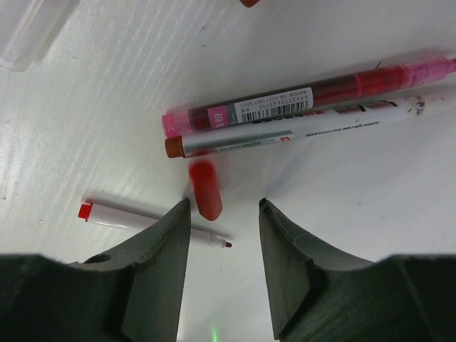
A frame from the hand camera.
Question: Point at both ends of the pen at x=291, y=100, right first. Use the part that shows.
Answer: x=455, y=64 and x=163, y=128

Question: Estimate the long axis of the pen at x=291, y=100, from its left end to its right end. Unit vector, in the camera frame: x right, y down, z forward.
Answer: x=0.98, y=-0.21, z=-0.04

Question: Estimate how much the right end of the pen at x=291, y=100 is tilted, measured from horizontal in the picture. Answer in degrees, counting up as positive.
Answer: 12

